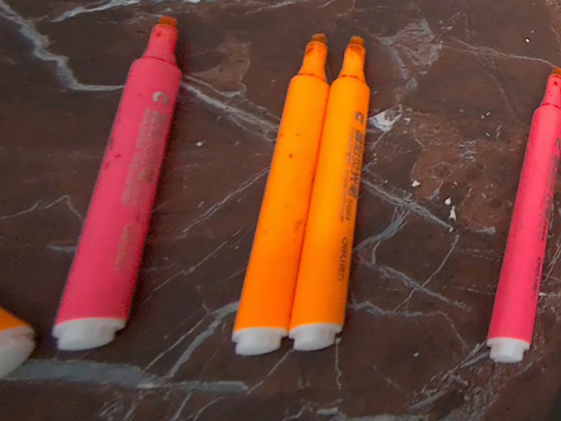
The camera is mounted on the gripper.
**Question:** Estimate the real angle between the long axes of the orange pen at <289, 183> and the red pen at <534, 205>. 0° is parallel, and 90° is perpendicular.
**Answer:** 13°

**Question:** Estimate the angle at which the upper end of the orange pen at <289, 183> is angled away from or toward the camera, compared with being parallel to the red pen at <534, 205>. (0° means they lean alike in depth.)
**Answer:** away by 5°

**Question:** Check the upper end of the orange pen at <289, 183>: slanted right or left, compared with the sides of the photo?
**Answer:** right

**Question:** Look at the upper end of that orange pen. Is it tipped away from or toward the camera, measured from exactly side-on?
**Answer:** away

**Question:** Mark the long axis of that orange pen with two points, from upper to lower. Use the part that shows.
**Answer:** <319, 34> and <255, 354>

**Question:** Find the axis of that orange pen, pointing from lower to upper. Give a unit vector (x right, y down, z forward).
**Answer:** [0.11, -0.93, 0.36]

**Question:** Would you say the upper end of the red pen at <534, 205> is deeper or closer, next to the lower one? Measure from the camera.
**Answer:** deeper

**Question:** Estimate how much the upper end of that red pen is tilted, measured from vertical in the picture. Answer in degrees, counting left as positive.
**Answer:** -10

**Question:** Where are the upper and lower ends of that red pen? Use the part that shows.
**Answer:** <558, 68> and <506, 362>

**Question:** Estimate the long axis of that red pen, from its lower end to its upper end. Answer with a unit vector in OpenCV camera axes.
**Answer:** [0.33, -0.90, 0.27]

